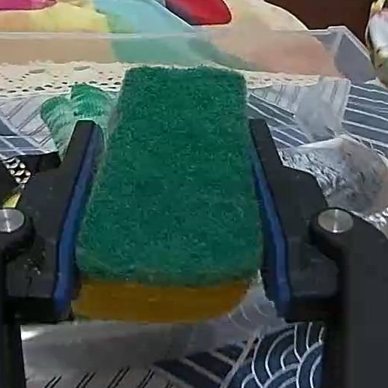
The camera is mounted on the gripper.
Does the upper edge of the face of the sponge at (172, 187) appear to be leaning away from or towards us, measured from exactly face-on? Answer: away
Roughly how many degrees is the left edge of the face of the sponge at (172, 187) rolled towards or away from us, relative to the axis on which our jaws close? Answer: 2° towards
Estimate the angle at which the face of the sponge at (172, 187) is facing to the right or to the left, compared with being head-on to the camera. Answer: 3° right
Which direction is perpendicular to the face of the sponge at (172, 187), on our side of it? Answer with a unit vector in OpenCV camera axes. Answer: [0.08, -0.60, -0.80]
